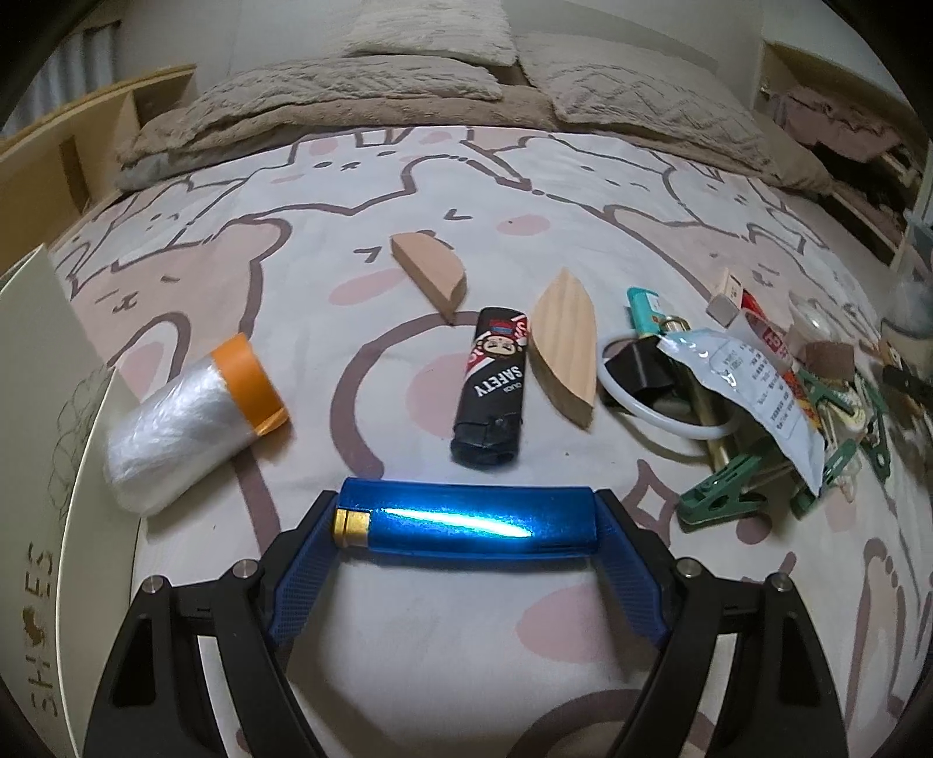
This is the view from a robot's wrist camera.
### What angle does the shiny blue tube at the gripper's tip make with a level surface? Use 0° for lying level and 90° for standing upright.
2°

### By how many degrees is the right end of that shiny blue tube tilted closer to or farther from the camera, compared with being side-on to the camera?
3° closer to the camera

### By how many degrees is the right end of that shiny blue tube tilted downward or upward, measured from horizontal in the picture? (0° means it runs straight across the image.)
3° downward

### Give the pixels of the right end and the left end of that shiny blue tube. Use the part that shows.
597,525 and 336,509

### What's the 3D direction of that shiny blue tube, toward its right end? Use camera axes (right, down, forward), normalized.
[1.00, 0.04, -0.06]

